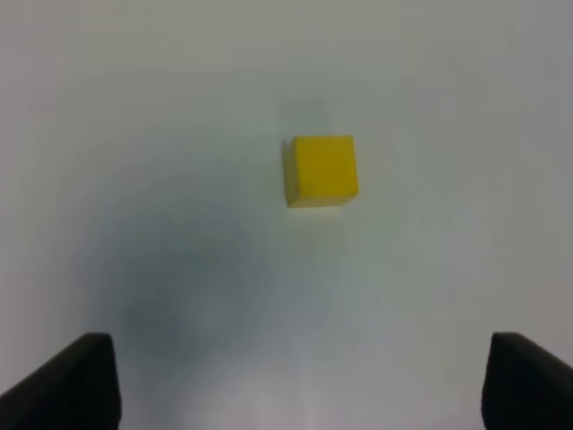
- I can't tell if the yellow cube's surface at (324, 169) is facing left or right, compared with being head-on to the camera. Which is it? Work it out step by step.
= Normal (right, down, forward): x=0.21, y=-0.17, z=-0.96
Result: Right.
